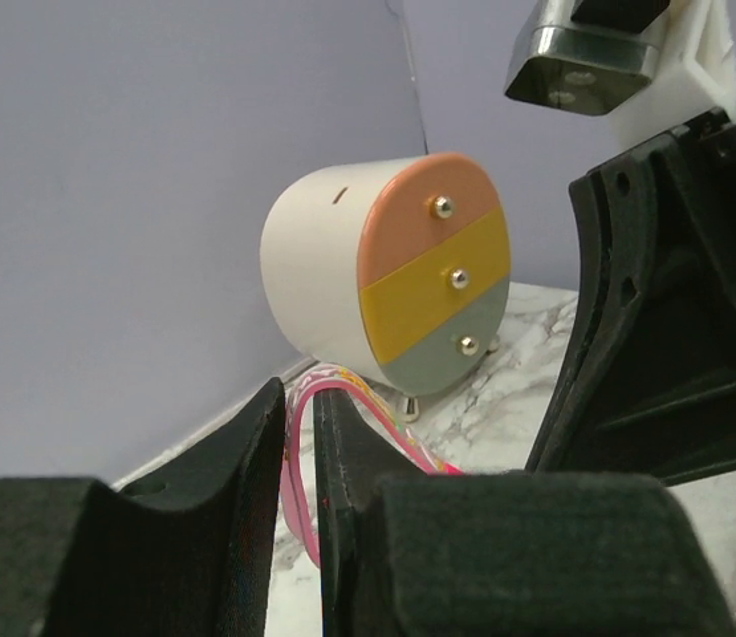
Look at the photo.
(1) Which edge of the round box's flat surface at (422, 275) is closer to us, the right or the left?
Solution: left
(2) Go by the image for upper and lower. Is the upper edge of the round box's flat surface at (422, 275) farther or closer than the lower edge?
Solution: closer
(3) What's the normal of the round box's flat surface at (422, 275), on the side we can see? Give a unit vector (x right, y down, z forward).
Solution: (0.67, 0.17, -0.72)
